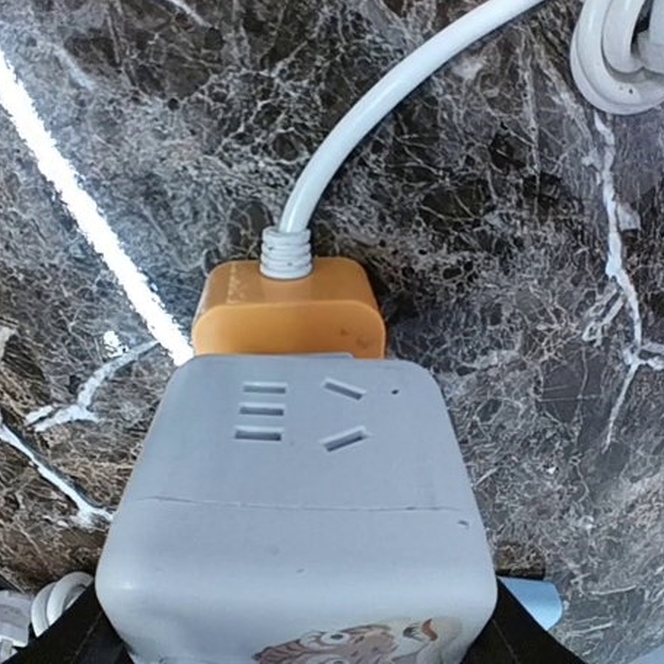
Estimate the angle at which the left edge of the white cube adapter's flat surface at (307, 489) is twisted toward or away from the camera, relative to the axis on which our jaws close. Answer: 1 deg toward
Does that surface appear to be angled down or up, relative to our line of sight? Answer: up
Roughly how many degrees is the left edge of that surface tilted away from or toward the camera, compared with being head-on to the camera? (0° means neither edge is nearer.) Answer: 2 deg toward
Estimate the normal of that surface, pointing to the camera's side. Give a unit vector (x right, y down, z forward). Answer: x=0.05, y=-0.85, z=-0.52
